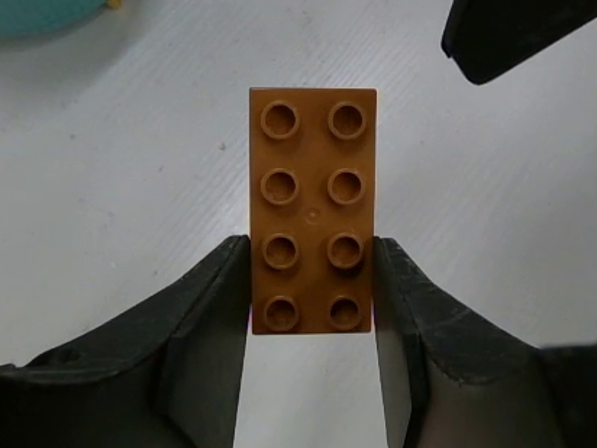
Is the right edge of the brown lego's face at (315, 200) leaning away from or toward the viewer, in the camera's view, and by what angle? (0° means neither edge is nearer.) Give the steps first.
Normal (right, down, forward): x=-0.01, y=0.15, z=-0.99
Result: Away from the viewer by 1°.

